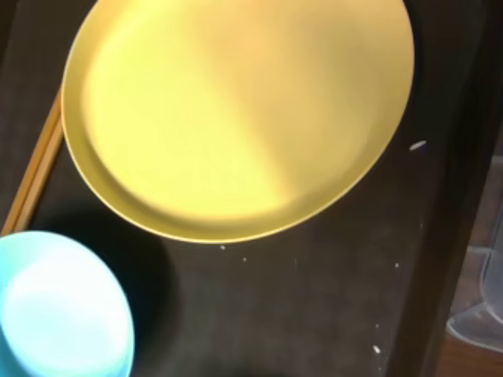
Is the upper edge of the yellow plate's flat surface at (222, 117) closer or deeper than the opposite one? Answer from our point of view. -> Deeper.
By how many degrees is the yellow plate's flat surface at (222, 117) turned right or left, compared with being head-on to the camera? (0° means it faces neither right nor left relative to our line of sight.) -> Left by 5°.
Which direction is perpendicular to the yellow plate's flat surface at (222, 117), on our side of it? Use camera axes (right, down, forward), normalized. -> (-0.01, -0.21, -0.98)
